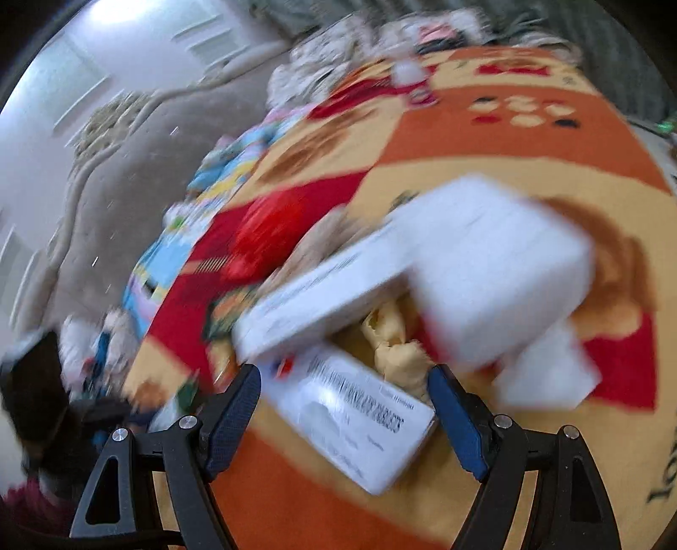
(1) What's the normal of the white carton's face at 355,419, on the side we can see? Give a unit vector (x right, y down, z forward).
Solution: [-0.48, -0.57, -0.67]
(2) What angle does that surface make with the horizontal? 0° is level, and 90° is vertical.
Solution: 1 deg.
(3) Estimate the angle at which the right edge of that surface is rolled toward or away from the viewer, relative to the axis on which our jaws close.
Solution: 28 deg toward the viewer.
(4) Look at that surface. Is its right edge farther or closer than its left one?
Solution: Closer.
